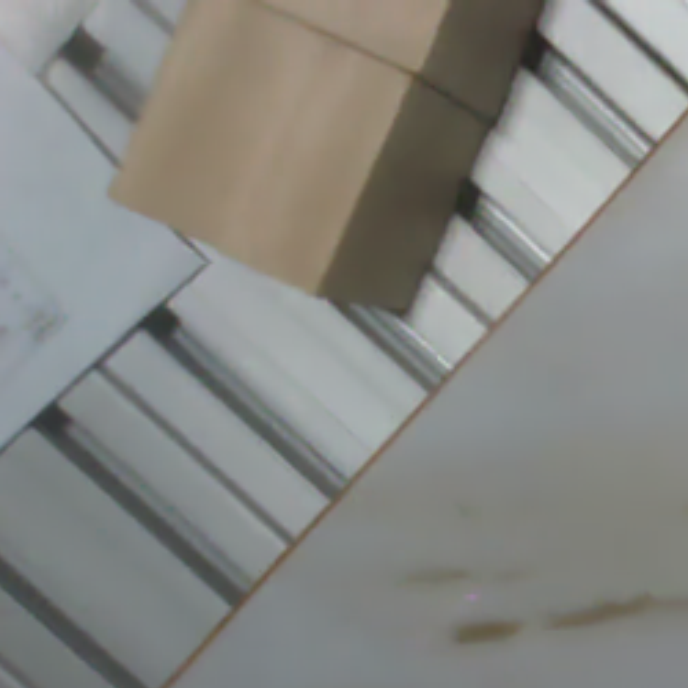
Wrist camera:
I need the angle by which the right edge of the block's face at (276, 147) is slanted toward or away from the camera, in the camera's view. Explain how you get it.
Normal (right, down, forward): x=-0.39, y=0.01, z=-0.92
Result: 25 deg toward the camera
